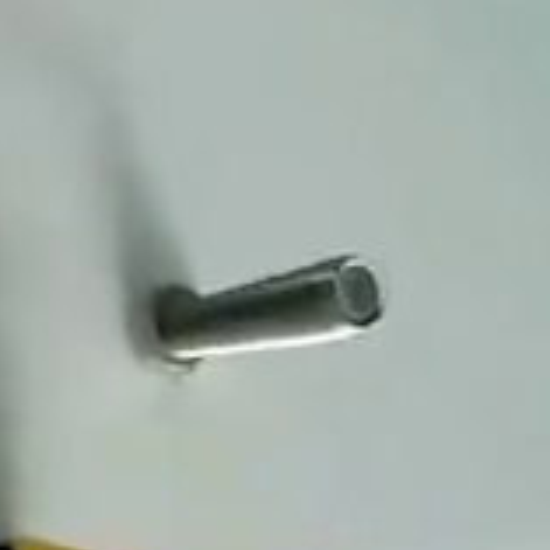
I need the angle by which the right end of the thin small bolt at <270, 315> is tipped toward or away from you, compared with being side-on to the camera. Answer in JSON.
{"direction": "toward", "degrees": 61}
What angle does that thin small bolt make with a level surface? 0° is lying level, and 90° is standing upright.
90 degrees
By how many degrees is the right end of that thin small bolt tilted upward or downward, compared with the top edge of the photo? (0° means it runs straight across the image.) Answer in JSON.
{"direction": "up", "degrees": 11}
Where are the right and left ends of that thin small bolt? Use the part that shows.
<384, 290> and <155, 337>
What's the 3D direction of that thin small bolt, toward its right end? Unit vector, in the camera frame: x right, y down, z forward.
[0.51, -0.14, -0.85]
